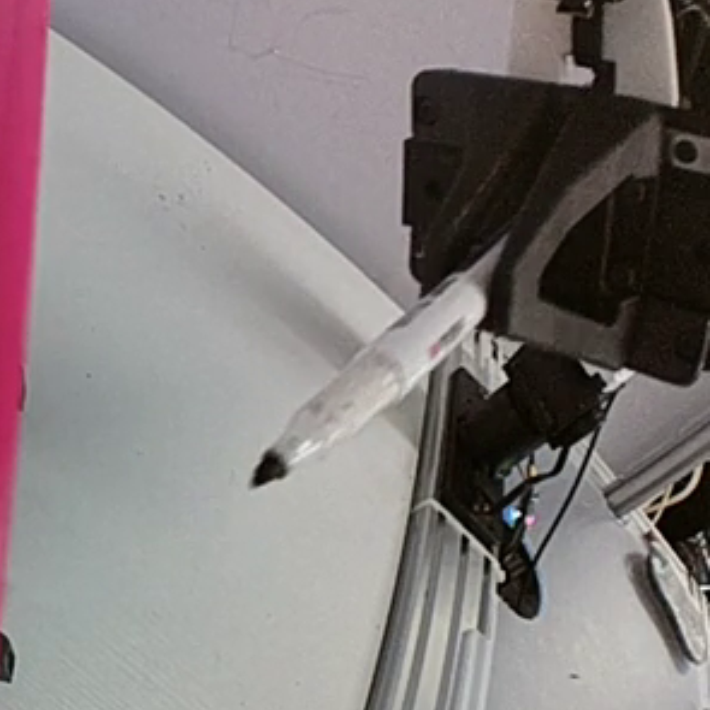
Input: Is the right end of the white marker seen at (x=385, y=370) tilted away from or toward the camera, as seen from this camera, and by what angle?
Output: away by 52°
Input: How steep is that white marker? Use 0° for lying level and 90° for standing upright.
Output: 15°
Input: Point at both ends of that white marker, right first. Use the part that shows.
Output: (x=513, y=253) and (x=251, y=481)
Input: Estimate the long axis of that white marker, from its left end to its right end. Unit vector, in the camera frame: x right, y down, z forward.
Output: (0.53, -0.41, 0.74)
